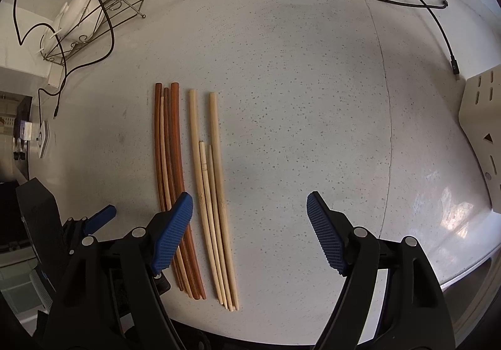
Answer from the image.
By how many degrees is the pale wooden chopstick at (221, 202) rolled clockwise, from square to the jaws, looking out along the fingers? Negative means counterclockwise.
-5
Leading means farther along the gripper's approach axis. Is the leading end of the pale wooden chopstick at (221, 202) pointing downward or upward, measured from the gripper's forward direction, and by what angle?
74 degrees up.
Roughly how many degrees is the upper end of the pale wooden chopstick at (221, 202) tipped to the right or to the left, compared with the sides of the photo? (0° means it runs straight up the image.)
6 degrees left.
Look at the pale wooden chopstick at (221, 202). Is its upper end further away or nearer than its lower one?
Nearer.
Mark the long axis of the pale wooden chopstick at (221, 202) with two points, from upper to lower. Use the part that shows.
(213, 92) and (237, 310)
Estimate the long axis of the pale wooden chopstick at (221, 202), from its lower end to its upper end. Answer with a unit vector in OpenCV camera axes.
x=-0.08, y=-0.99, z=-0.13
